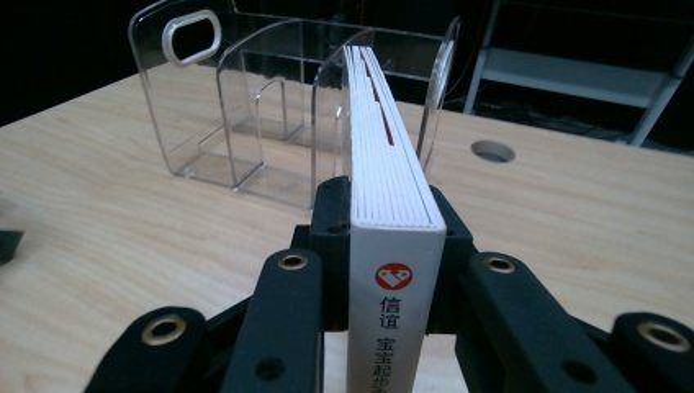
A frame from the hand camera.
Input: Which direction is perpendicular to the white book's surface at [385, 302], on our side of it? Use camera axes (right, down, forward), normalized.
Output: x=0.00, y=0.48, z=-0.87
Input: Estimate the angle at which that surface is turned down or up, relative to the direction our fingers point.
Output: Down by 11°.
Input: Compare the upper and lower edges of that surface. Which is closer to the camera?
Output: Upper.
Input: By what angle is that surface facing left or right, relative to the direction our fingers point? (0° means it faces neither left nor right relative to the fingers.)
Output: 0°.
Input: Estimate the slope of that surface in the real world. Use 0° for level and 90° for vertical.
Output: 80°.
